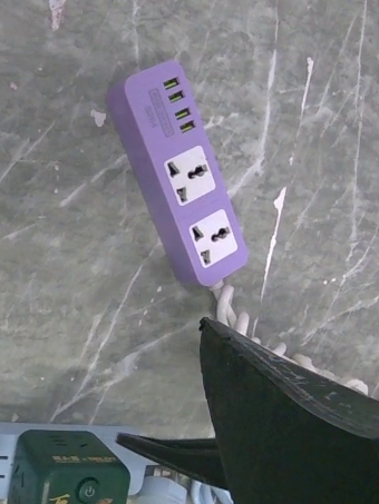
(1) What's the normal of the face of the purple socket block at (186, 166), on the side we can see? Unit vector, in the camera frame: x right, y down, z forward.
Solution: [0.55, 0.06, -0.84]
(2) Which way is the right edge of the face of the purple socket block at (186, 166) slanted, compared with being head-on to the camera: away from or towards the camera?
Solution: Away from the camera.
